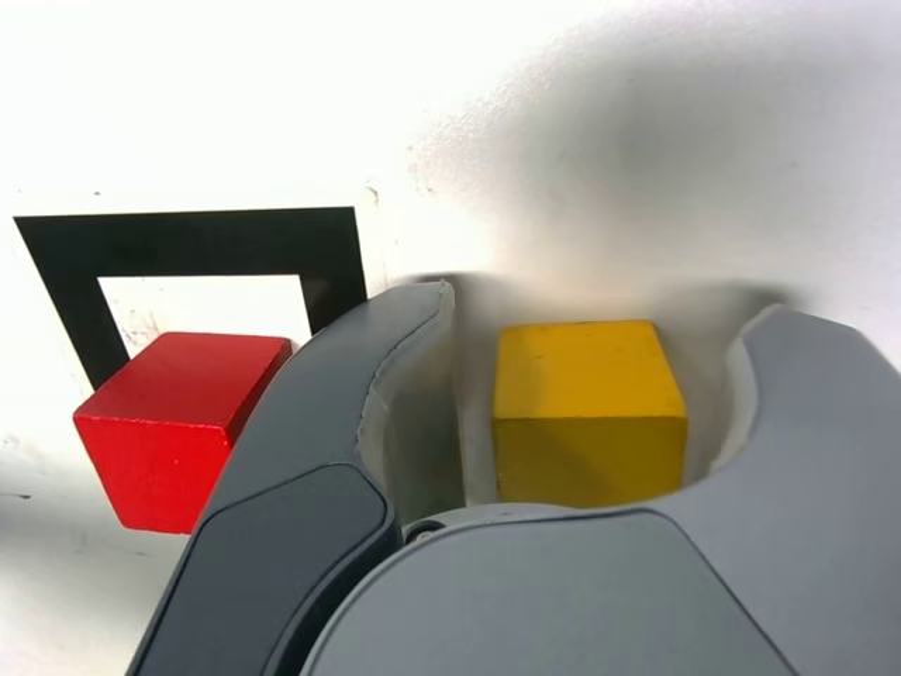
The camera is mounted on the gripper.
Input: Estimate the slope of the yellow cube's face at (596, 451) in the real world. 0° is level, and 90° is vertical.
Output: 3°
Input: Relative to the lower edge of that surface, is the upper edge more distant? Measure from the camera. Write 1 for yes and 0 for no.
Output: 0
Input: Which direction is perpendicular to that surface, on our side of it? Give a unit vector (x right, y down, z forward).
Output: [-0.16, 0.46, -0.87]
